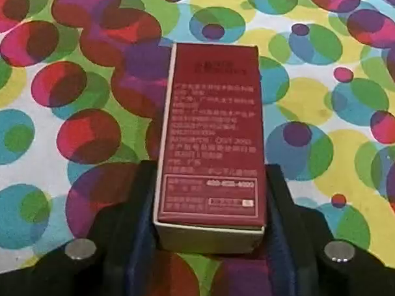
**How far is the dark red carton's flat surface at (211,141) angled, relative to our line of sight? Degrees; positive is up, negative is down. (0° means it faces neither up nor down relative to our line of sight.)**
29

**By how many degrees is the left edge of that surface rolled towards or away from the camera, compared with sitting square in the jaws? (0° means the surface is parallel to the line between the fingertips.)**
0°.

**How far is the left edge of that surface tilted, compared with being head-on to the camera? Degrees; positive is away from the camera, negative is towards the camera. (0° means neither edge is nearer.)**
-1

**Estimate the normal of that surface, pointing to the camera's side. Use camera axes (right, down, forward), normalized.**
(-0.01, -0.47, -0.88)

